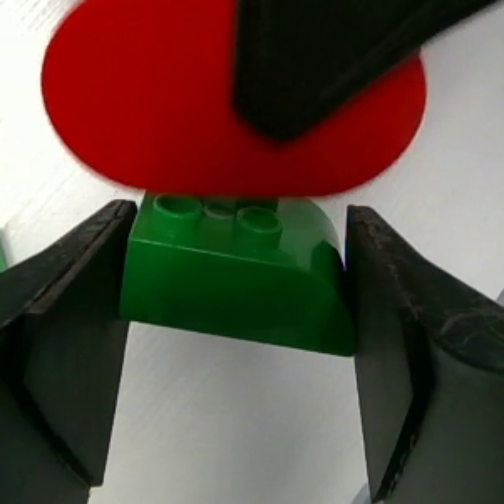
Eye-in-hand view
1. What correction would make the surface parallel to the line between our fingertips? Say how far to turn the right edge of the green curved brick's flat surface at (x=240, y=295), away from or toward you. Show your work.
Normal (right, down, forward): x=-0.08, y=0.56, z=-0.83
Line between the fingertips: x=1.00, y=0.00, z=-0.03
Result: turn it 3° away from me
